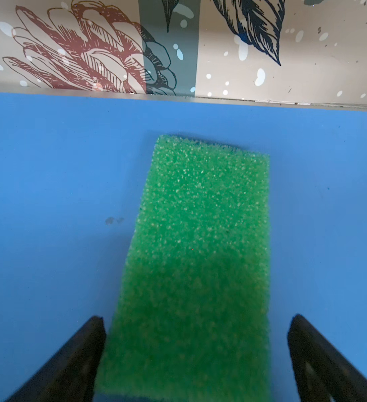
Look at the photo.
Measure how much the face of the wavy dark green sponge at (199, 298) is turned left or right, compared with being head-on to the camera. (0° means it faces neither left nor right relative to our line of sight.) 8° right
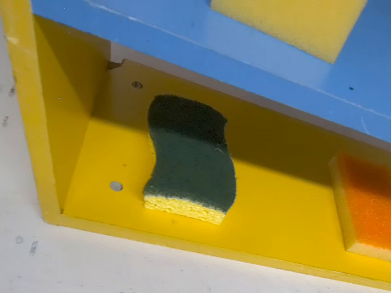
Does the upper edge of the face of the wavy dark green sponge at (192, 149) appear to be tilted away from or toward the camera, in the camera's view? away from the camera
